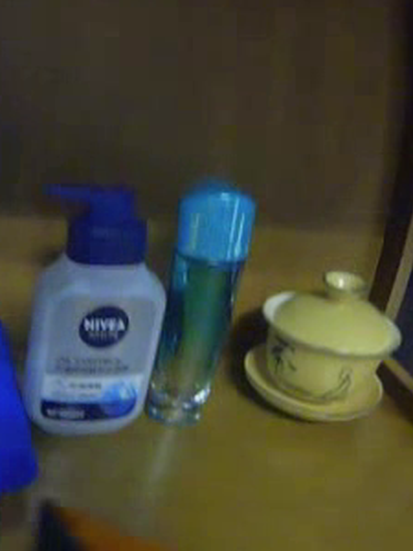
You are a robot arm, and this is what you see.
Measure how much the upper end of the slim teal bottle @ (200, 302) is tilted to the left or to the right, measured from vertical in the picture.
Right by 11 degrees.
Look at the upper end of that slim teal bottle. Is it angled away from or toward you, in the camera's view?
Toward.
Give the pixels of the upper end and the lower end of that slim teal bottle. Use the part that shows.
(218, 179) and (170, 424)
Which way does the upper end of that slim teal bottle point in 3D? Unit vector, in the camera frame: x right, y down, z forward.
[0.15, -0.91, -0.39]
